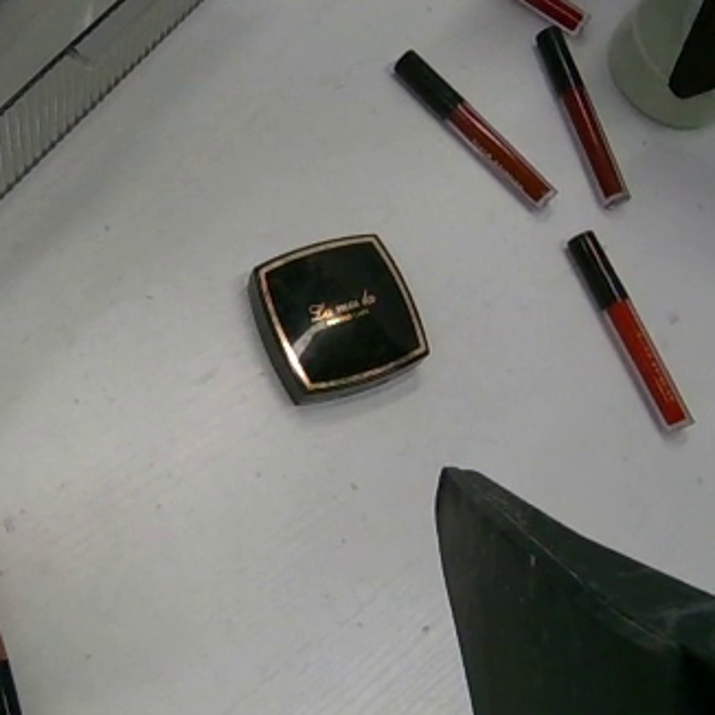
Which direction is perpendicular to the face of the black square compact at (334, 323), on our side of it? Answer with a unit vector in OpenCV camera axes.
[0.29, -0.33, -0.90]
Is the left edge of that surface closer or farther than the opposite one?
Closer
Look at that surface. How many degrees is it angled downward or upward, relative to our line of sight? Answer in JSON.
{"direction": "up", "degrees": 22}
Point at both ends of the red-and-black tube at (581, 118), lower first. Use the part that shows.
(618, 204) and (544, 30)
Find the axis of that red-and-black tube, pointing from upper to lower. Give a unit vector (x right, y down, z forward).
[0.30, 0.93, -0.23]
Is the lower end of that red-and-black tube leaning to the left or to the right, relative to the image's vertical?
Right
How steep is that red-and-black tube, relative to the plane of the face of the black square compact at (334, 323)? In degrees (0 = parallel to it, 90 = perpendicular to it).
0°
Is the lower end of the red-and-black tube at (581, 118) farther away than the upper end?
Nope
